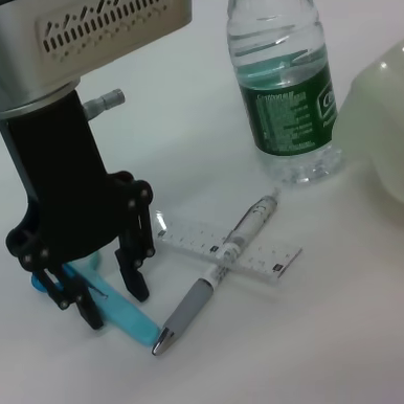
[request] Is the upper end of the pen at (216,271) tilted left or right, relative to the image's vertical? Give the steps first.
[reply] Ends: upper (275,189); lower (155,355)
Result: Right.
